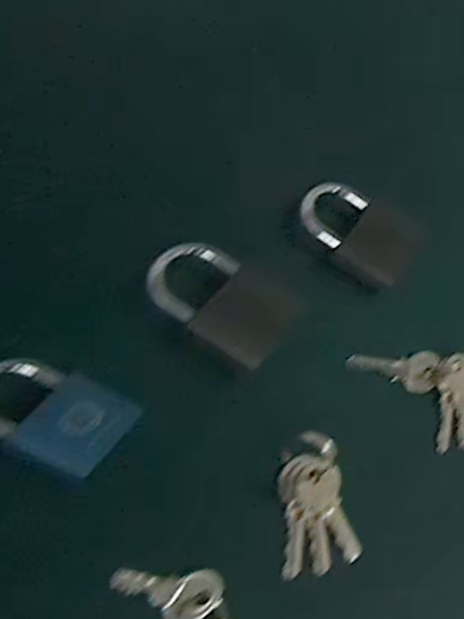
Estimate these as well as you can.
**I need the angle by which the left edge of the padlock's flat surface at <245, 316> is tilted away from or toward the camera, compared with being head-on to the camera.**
25 degrees toward the camera

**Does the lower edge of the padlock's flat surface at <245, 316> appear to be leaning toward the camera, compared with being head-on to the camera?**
Yes

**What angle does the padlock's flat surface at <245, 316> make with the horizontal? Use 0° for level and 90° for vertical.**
2 degrees

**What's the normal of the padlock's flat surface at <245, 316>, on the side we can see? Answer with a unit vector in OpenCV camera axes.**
(0.39, -0.31, -0.87)

